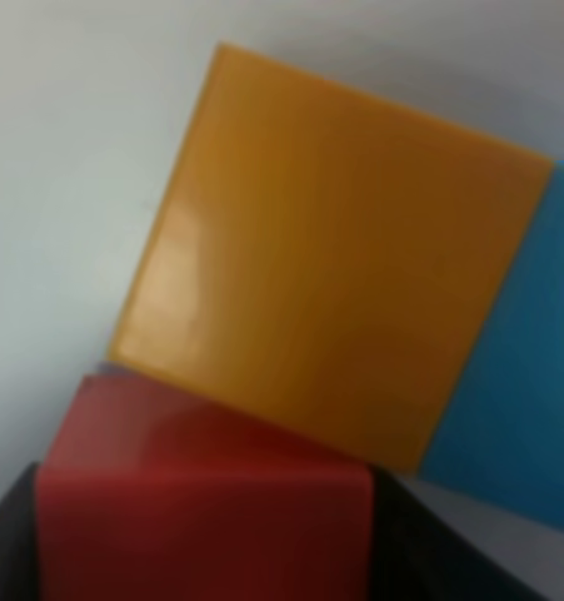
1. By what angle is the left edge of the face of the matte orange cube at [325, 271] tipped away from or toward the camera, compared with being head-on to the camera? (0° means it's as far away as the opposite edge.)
4° toward
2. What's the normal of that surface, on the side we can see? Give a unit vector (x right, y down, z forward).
x=0.01, y=0.11, z=-0.99
